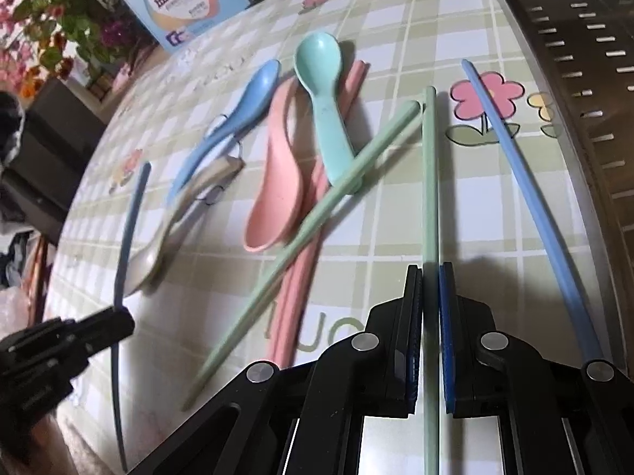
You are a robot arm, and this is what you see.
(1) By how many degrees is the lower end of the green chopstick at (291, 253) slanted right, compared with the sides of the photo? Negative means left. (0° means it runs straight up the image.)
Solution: -37
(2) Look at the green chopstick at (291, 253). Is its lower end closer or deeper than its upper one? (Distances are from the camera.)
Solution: Deeper.
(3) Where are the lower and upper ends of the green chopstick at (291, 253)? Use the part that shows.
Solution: (184, 411) and (416, 101)
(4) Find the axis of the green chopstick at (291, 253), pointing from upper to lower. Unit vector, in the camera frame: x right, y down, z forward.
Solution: (-0.61, 0.77, 0.16)
